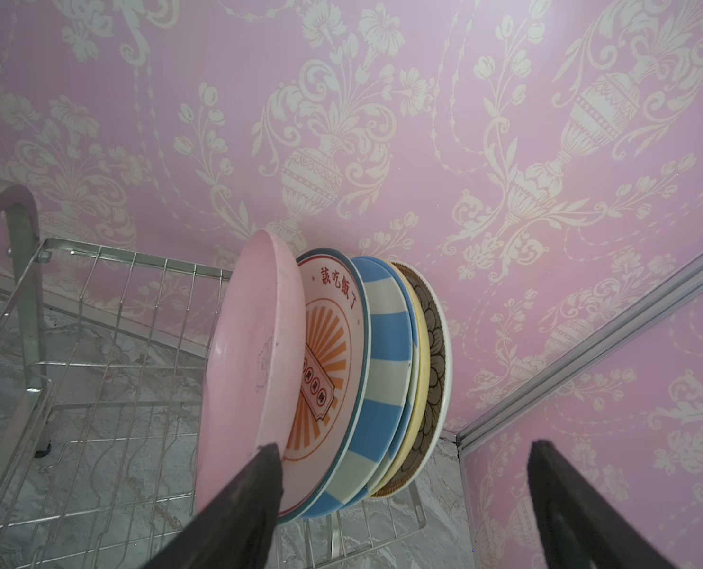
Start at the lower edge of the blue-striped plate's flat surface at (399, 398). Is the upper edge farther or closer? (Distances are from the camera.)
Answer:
Farther.
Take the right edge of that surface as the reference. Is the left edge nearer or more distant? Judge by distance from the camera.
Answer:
More distant.
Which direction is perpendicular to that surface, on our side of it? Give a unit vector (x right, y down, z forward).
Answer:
[-0.66, -0.41, -0.63]
